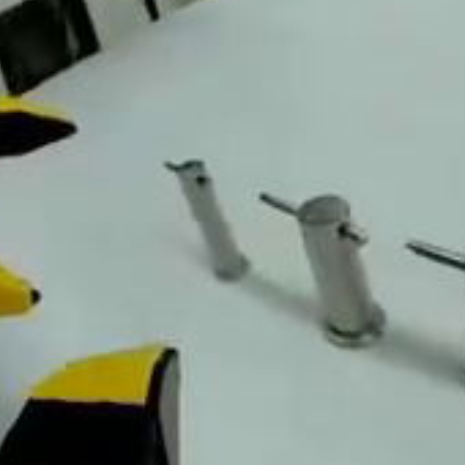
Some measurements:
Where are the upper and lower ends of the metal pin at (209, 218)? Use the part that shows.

(185, 156) and (235, 279)

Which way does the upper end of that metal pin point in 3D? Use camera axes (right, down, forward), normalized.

x=-0.29, y=-0.74, z=-0.61

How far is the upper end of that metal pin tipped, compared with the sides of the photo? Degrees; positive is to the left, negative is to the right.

22

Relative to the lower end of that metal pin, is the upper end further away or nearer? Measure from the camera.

nearer

